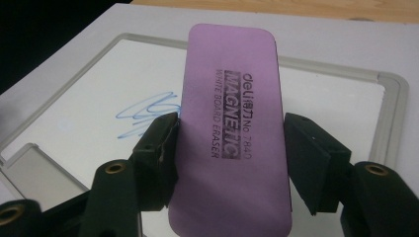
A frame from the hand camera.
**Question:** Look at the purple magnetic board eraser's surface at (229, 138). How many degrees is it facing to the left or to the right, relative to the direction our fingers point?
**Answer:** left by 1°

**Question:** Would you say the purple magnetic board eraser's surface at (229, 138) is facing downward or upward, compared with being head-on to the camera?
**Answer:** up

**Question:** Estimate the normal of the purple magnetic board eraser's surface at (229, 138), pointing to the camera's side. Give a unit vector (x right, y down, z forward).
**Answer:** x=0.00, y=-0.35, z=-0.94

